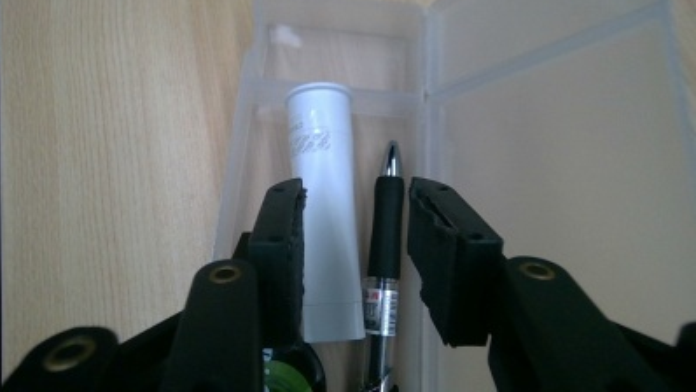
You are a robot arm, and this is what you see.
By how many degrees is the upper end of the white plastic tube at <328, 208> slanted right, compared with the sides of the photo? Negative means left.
-6
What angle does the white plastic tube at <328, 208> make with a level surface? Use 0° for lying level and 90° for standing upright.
5°
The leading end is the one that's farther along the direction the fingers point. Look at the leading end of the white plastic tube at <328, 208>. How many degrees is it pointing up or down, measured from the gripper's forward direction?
63° up
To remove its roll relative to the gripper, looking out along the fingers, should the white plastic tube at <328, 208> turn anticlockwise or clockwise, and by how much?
Turn it 7° clockwise
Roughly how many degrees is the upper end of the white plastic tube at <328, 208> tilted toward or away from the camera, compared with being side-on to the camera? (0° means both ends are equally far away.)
6° away
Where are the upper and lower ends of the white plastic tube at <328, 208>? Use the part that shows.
<315, 83> and <342, 340>
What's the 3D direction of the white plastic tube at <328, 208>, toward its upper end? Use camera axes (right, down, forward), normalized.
[-0.11, -0.99, 0.12]
